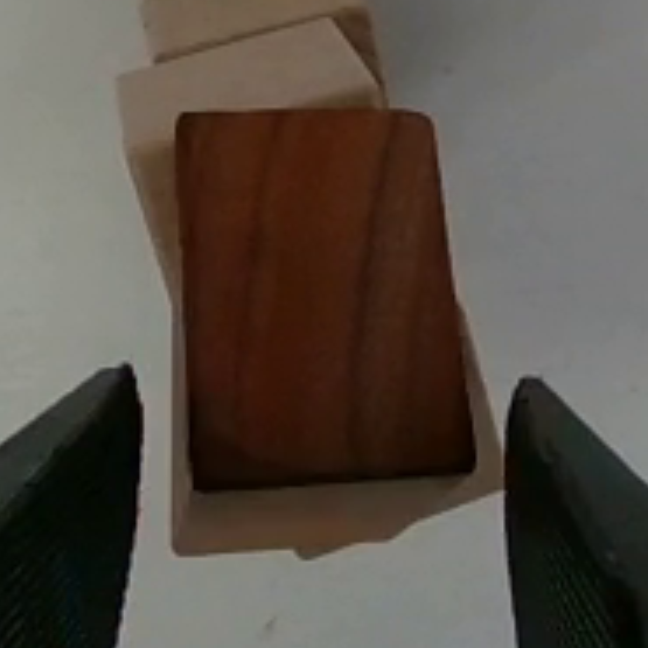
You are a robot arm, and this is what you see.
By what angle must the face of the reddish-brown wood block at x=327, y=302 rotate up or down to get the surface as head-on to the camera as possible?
Turn it 15 degrees down.
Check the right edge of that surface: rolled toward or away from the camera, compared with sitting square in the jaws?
Away from the camera.
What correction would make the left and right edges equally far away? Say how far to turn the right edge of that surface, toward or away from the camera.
Turn it 7 degrees toward the camera.
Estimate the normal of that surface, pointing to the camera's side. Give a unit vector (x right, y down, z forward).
(0.12, -0.25, -0.96)
